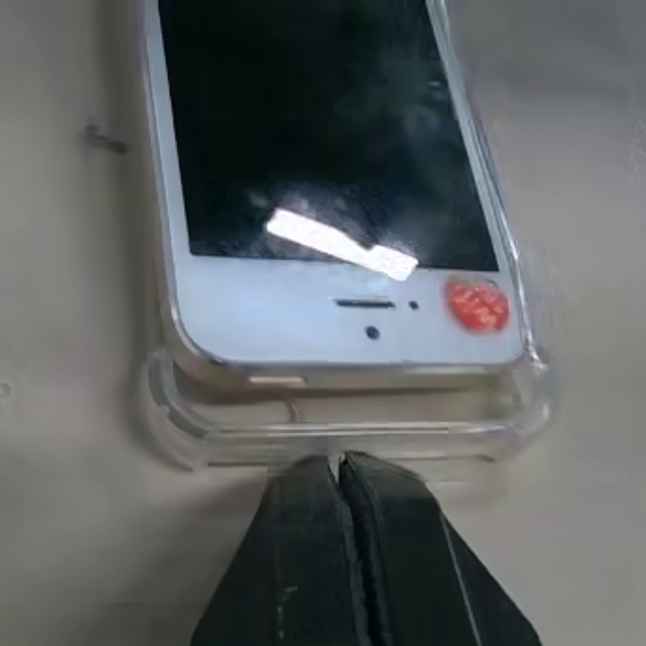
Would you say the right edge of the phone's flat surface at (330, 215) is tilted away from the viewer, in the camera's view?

Yes.

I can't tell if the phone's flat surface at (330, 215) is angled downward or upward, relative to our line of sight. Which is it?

Up.

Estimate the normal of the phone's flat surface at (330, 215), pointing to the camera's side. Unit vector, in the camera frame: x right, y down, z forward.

(0.31, -0.48, -0.82)

